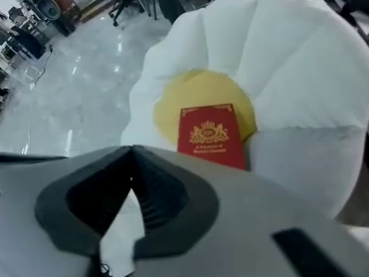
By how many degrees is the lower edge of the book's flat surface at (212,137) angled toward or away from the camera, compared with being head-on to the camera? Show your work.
Normal (right, down, forward): [-0.20, -0.49, -0.85]
Result: Toward by 29°
